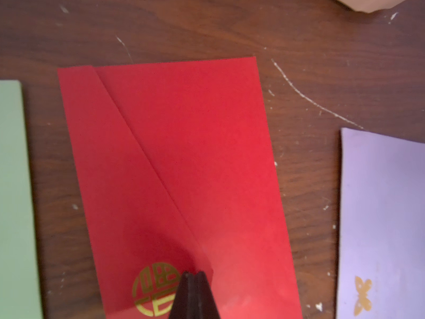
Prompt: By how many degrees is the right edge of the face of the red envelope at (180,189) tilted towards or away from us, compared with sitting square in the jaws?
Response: Away by 15 degrees.

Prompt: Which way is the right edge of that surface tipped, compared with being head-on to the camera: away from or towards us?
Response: Away.

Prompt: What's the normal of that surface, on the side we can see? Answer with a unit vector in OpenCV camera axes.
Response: (0.36, -0.12, -0.92)

